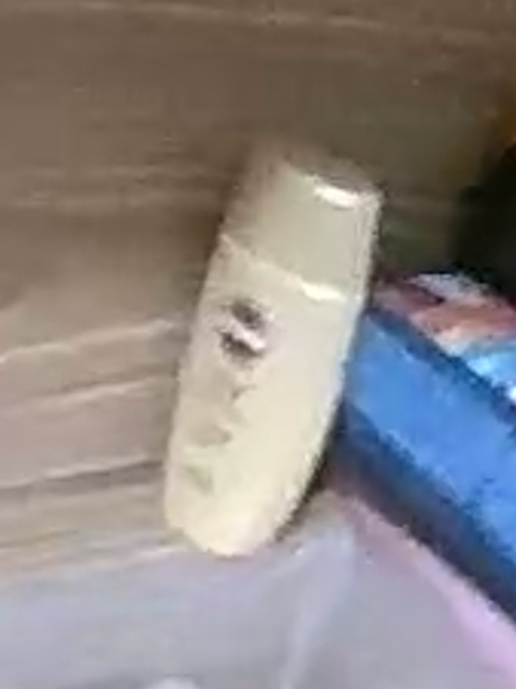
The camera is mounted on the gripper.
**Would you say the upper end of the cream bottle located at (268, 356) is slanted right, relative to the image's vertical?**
yes

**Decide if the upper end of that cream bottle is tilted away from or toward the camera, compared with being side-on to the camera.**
toward the camera

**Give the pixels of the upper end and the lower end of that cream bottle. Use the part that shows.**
(313, 152) and (215, 557)

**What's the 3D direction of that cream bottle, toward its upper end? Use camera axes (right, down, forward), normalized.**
[0.24, -0.90, -0.37]

